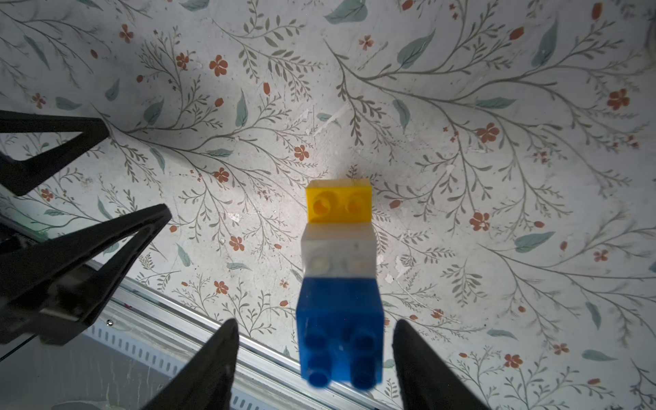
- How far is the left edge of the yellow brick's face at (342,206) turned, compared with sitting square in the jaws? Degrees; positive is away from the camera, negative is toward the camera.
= 0
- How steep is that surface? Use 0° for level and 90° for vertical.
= 10 degrees
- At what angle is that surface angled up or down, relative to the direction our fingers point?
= Up by 15 degrees
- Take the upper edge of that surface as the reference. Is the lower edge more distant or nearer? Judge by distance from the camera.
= More distant
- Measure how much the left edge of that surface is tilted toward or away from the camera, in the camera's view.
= Toward by 6 degrees
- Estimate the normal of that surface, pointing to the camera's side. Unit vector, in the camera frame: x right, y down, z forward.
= [0.04, 0.21, -0.98]
